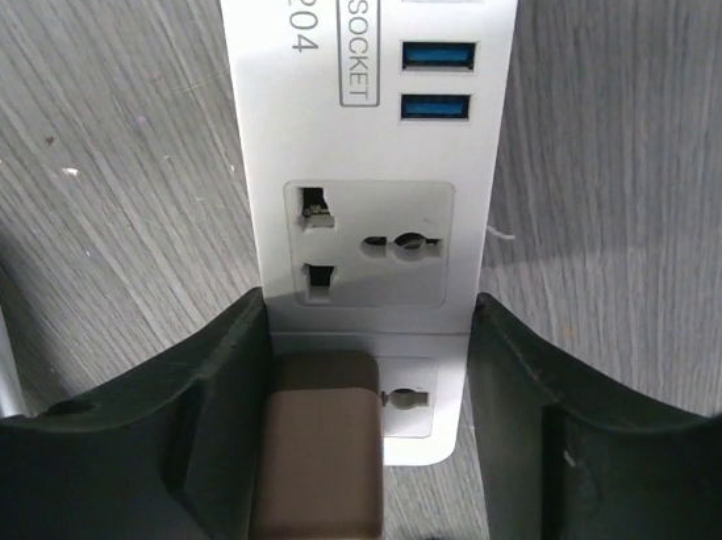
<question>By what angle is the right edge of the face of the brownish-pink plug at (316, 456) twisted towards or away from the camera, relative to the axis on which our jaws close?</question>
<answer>2 degrees away.</answer>
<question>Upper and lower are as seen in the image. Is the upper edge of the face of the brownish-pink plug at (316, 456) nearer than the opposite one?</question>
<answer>Nope.</answer>
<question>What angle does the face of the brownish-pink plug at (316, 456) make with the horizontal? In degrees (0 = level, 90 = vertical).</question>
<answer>81 degrees.</answer>
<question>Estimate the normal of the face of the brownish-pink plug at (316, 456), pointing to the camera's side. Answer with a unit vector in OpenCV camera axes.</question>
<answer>[0.01, -0.66, -0.75]</answer>
